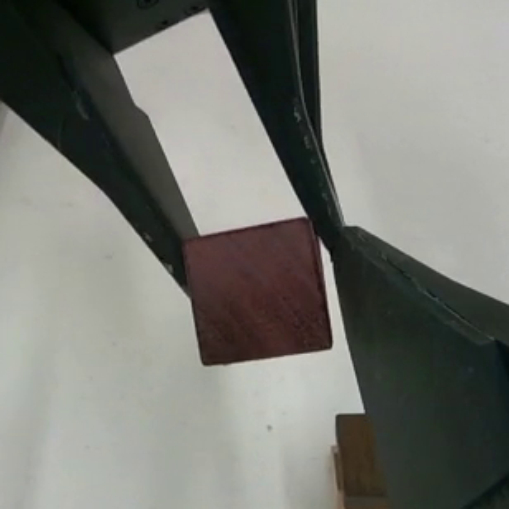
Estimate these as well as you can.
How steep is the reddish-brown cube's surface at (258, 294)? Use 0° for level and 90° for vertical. 39°
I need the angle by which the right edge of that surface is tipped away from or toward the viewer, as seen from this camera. 10° toward
